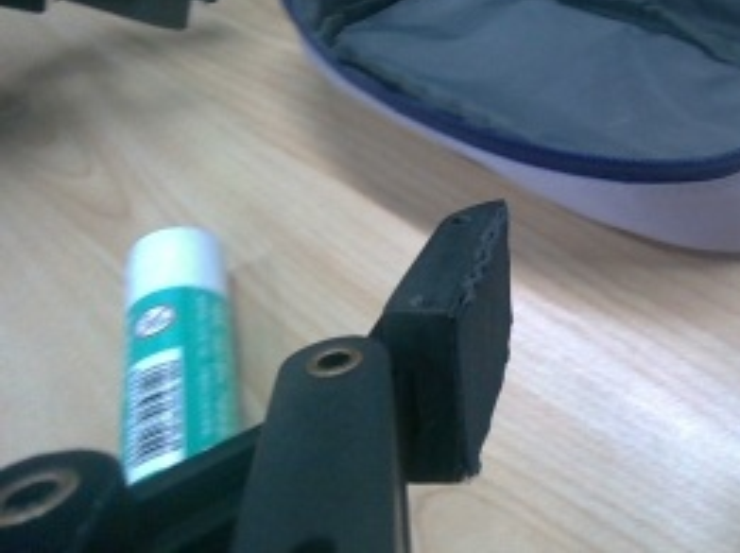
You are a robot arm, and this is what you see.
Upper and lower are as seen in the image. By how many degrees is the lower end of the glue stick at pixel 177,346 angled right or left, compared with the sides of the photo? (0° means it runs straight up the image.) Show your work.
Ends: lower 177,472; upper 177,228
Result: 0 degrees
